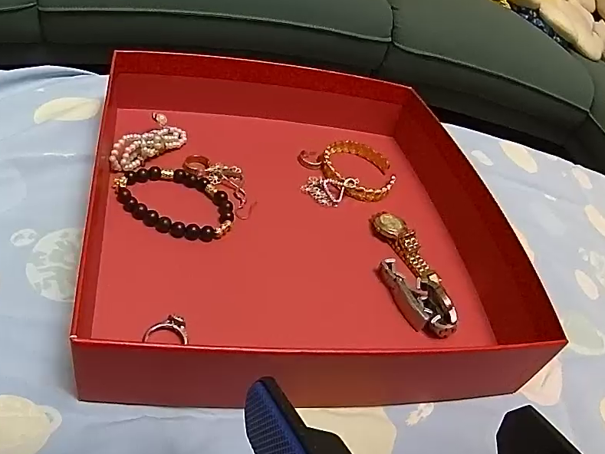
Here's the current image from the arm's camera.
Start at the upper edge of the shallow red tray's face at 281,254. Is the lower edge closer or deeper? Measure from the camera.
Closer

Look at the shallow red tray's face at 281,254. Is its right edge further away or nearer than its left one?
Further away

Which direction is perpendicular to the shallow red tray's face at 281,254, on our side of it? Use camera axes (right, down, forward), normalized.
x=0.28, y=-0.71, z=-0.64

